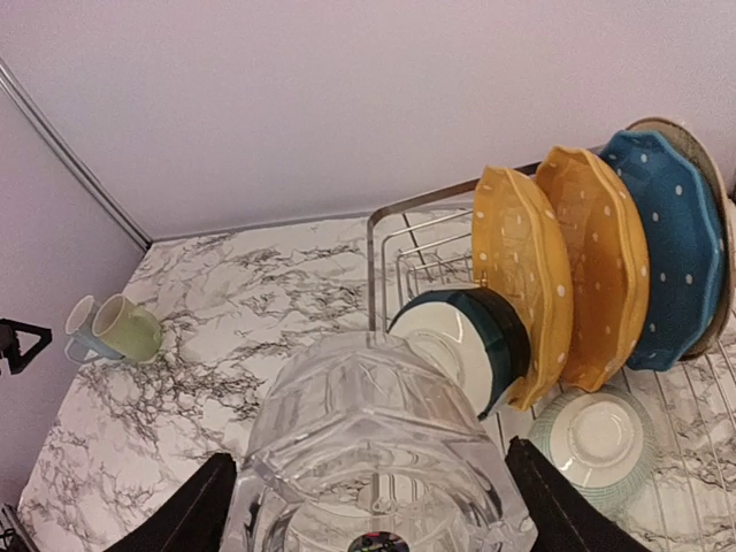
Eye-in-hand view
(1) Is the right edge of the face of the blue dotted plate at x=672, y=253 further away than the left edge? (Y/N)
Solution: N
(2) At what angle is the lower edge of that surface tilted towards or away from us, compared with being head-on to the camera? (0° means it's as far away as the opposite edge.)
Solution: Away by 6°
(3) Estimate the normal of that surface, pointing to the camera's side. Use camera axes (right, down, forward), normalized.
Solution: [-0.99, 0.08, 0.07]
